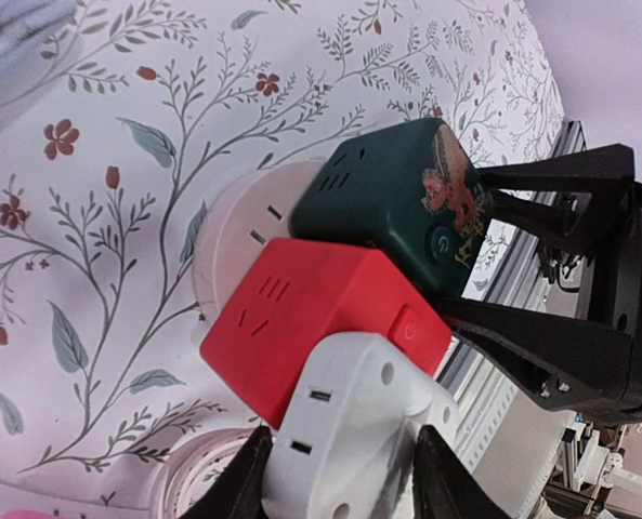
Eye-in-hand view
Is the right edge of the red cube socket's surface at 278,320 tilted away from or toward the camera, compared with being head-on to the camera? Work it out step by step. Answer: Normal (right, down, forward): x=-0.62, y=-0.54, z=-0.57
Result: toward
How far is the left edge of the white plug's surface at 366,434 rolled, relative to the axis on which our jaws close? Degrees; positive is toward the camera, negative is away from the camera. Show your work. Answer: Normal (right, down, forward): x=0.71, y=-0.05, z=-0.70
Line between the fingertips: x=1.00, y=0.00, z=-0.06
Result: 49
